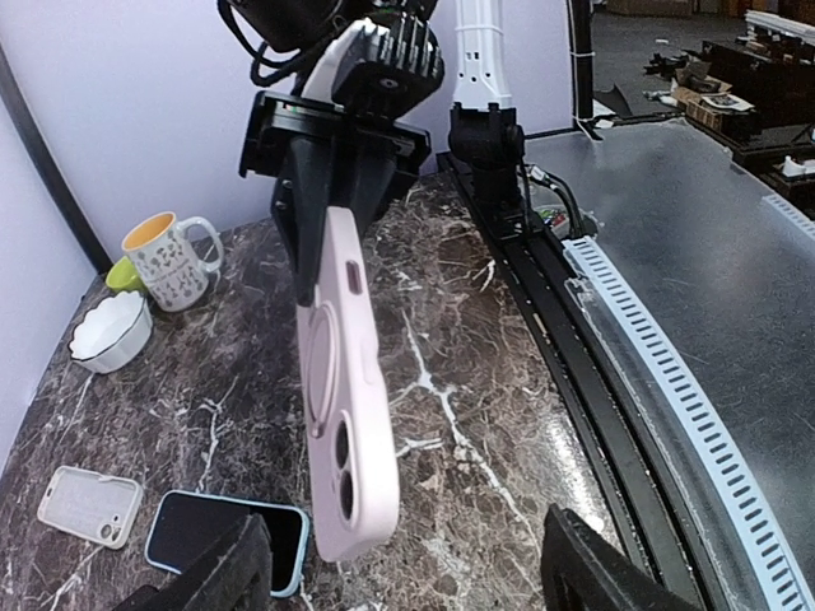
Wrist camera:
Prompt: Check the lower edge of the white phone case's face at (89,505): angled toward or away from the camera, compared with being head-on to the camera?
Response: toward

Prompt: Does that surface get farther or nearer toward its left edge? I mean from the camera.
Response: farther

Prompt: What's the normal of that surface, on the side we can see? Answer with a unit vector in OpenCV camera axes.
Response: (-0.17, -0.73, -0.67)

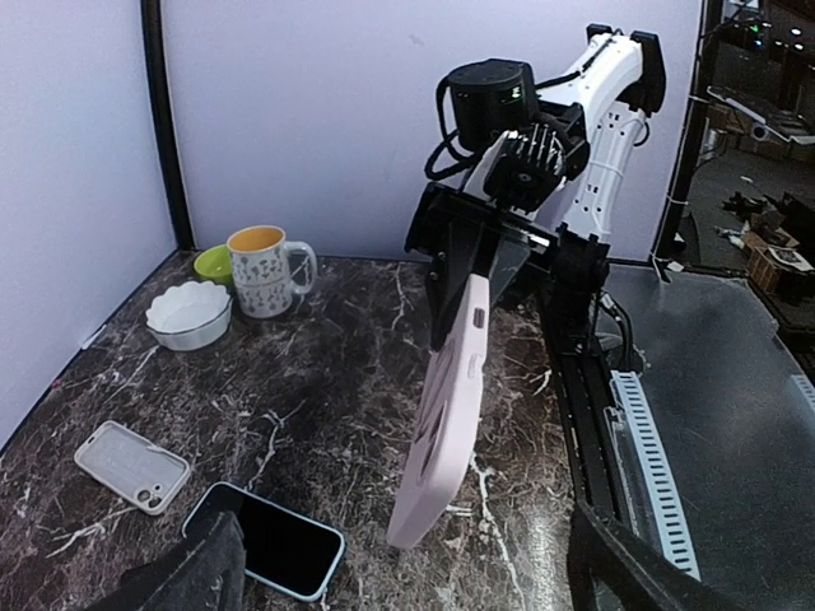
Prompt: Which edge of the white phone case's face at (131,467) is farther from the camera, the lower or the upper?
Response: upper

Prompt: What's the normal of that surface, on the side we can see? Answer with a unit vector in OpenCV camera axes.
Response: (0.04, -0.81, -0.58)

